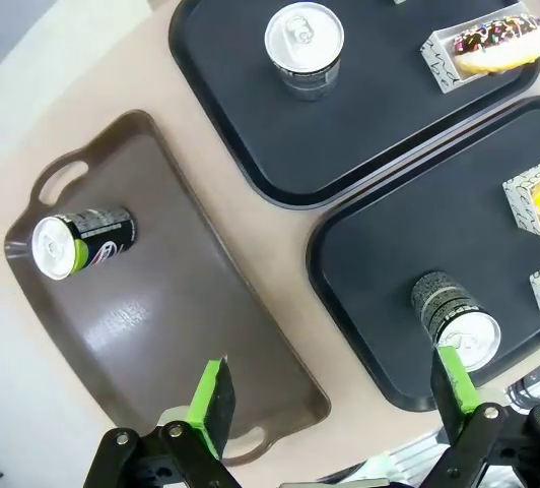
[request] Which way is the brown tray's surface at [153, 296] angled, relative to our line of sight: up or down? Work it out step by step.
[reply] Normal (right, down, forward): (-0.15, 0.22, -0.96)
Result: Down
